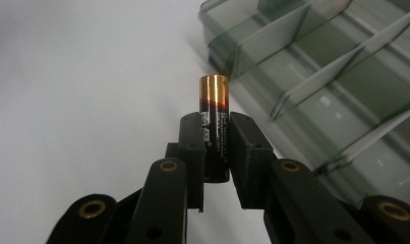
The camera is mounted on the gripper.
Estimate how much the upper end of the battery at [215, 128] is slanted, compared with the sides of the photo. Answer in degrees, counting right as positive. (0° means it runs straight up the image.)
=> -1
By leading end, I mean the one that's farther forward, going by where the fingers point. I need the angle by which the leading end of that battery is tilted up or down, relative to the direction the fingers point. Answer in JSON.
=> {"direction": "up", "degrees": 65}
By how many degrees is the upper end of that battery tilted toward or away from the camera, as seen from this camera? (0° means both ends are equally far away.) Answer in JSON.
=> {"direction": "away", "degrees": 6}
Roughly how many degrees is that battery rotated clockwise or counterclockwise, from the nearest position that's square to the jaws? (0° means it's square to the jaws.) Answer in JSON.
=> {"direction": "none", "degrees": 0}
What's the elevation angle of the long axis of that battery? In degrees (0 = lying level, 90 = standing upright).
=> 14°
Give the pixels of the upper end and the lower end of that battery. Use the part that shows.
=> [215, 75] and [216, 182]
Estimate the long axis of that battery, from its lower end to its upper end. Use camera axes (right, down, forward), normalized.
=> x=-0.01, y=-0.99, z=0.12
